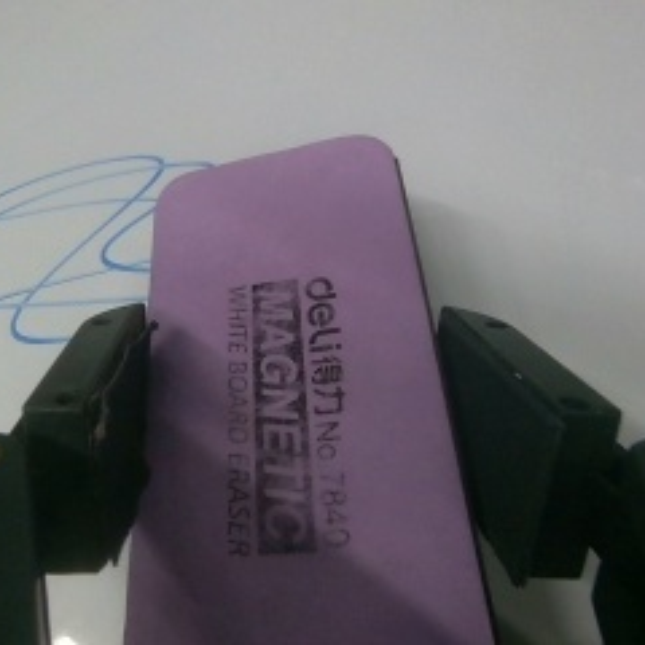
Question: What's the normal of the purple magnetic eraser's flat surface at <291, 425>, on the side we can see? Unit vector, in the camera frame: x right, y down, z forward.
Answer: (-0.12, -0.43, -0.89)

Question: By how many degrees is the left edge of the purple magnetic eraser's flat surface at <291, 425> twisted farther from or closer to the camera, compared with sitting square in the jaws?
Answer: Farther by 15 deg.

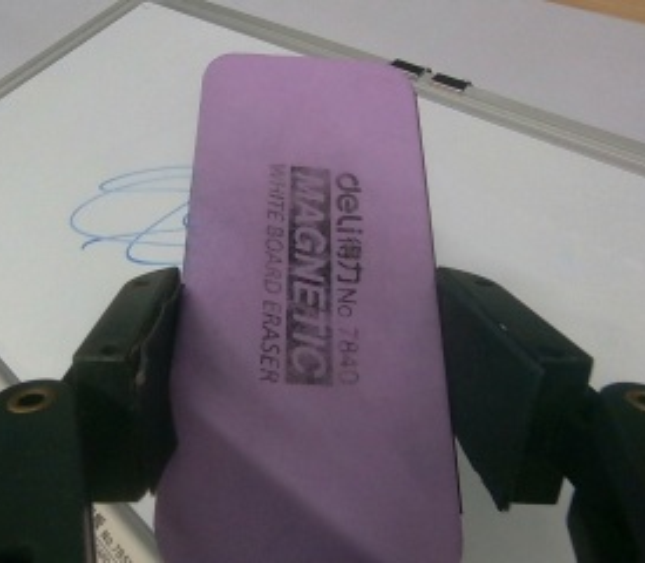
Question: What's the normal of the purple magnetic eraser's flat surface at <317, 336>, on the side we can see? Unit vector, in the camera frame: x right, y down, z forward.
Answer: (0.11, -0.36, -0.93)

